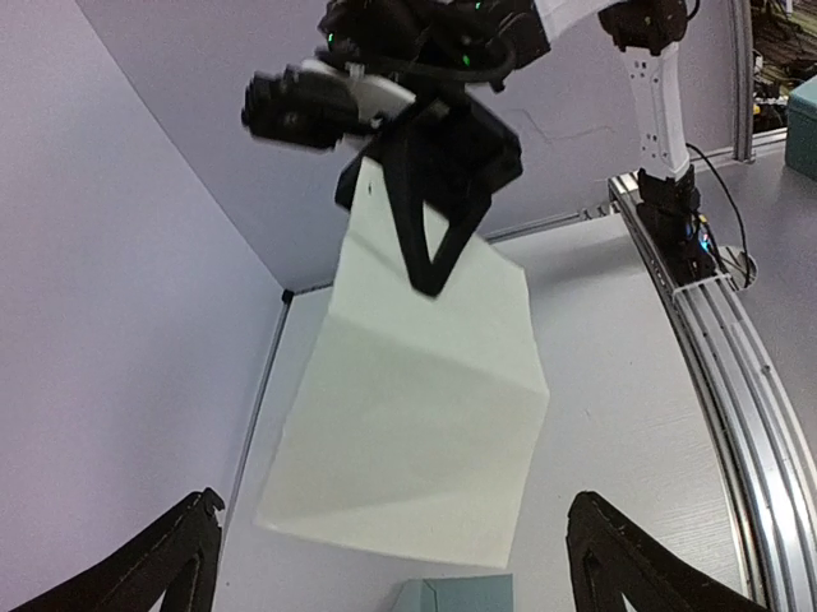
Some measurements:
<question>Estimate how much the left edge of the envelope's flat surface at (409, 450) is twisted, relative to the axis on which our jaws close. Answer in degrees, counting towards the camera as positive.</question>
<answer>25</answer>
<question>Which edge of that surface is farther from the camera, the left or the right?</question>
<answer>the right edge</answer>
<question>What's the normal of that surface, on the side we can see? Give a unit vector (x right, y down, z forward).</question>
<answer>(0.44, 0.03, -0.90)</answer>
